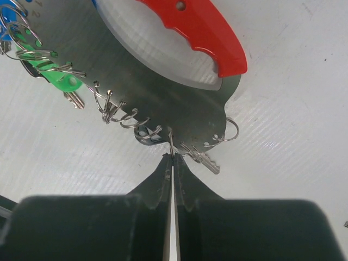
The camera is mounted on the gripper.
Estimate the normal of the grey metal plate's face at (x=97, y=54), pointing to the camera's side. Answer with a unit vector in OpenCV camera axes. (0.13, 0.30, -0.94)
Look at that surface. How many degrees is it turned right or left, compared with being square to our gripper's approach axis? Right by 9°.
